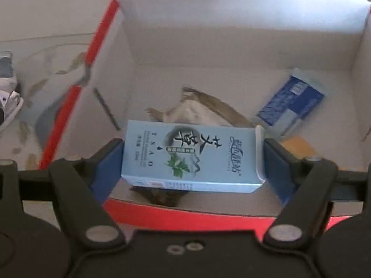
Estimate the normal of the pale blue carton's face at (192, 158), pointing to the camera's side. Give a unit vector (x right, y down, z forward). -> (-0.01, -0.33, -0.94)
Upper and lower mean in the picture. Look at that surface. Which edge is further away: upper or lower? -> Upper
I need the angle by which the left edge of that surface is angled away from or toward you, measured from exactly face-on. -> 0°
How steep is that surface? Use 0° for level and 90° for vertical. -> 11°
